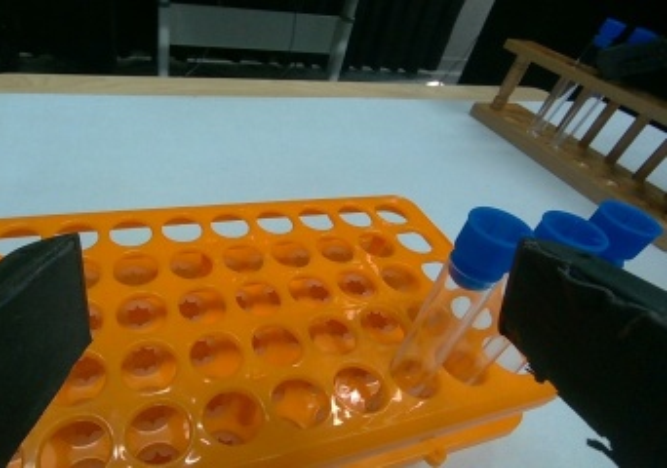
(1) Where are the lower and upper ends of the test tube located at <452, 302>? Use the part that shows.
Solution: <402, 389> and <503, 212>
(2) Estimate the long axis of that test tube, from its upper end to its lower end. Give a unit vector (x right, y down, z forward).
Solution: [-0.17, 0.74, 0.65]
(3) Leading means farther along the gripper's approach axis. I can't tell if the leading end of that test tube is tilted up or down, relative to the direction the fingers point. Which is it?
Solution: down
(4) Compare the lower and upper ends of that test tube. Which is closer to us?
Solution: the upper end
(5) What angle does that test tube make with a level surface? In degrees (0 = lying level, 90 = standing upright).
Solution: 84°
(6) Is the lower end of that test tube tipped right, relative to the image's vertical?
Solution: no
